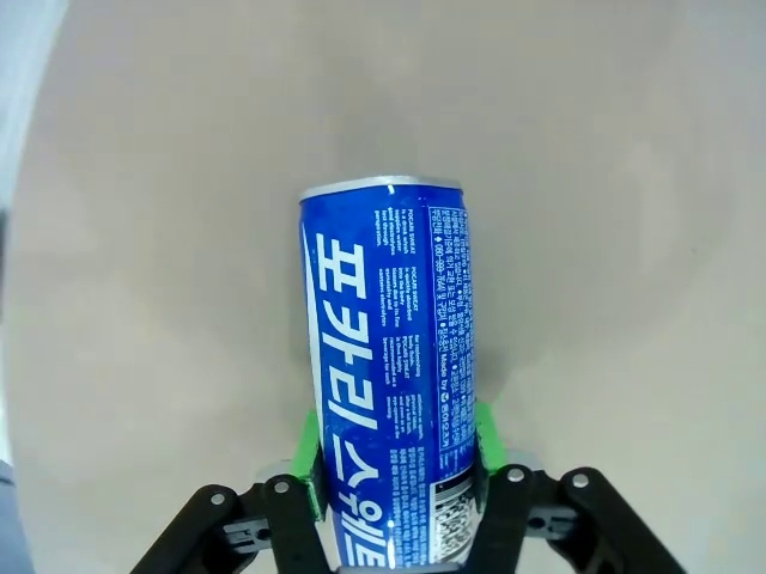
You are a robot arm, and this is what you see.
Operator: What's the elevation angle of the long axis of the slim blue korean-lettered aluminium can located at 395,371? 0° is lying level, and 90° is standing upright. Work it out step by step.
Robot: Ends: lower 399,567; upper 389,176
Axis, upper to lower (right, down, forward): (0.03, 1.00, 0.09)
Up: (0.00, 0.08, -1.00)
Result: 1 degree
